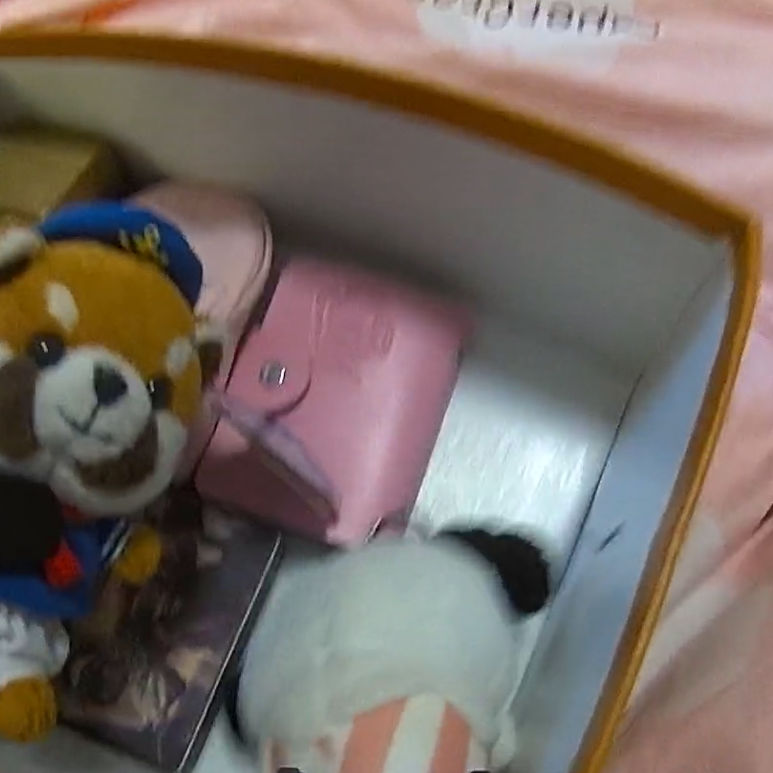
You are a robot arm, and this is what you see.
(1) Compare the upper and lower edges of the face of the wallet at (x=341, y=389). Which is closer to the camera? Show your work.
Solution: Normal (right, down, forward): (0.09, -0.39, -0.92)
Result: Lower.
